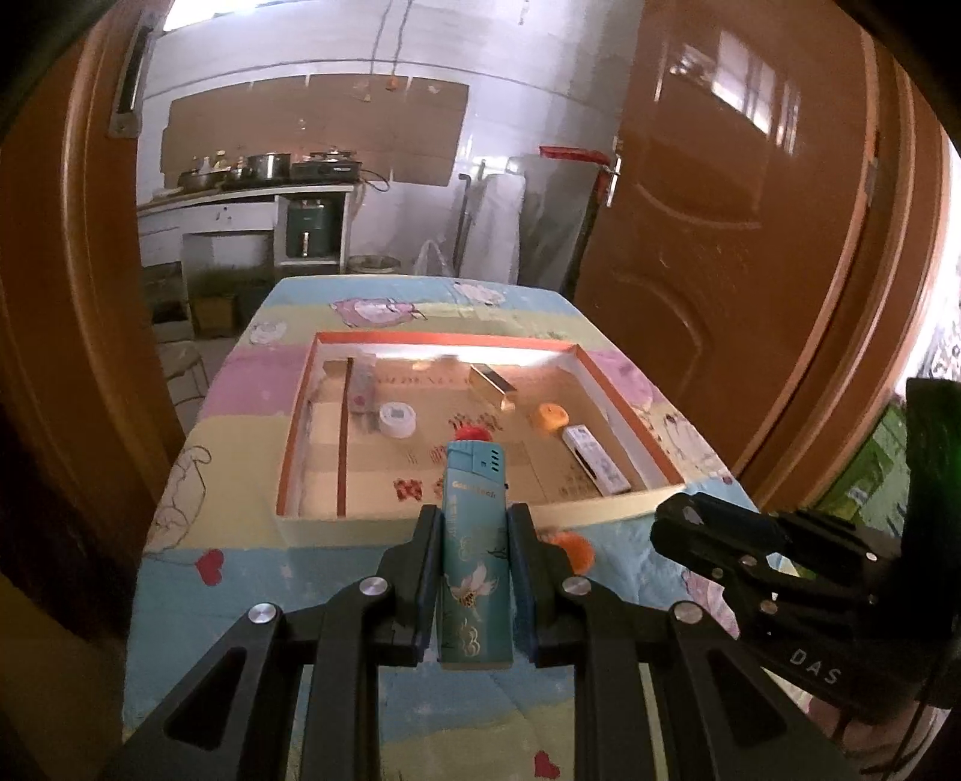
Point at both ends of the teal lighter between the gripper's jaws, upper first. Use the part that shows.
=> 478,440 and 471,669
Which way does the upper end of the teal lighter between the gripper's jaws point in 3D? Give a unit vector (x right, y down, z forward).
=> [0.02, -0.75, 0.66]
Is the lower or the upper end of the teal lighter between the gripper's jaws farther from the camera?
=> The upper end.
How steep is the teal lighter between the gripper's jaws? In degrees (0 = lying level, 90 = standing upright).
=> 14°.
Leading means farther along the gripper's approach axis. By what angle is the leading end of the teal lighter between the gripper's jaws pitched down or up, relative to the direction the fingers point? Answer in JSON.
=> {"direction": "up", "degrees": 38}
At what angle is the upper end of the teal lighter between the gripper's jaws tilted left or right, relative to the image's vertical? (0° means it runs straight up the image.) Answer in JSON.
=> {"direction": "right", "degrees": 2}
